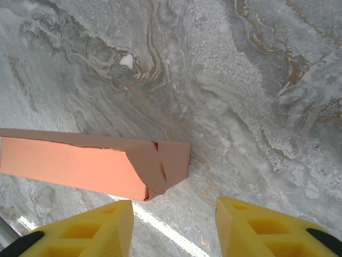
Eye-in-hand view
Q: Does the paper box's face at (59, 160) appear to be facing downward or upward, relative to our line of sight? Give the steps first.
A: Normal (right, down, forward): [-0.33, 0.14, -0.93]
Result: Downward
